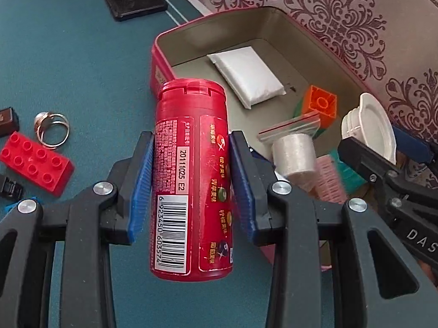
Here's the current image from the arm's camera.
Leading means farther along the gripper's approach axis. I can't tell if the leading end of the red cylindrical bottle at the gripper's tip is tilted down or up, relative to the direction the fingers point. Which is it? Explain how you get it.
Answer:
Ends: upper (192, 78); lower (192, 281)
Axis, lower to upper (right, down, forward): [-0.04, -0.98, 0.21]
Fingers: [-0.11, -0.58, 0.81]
Result: up
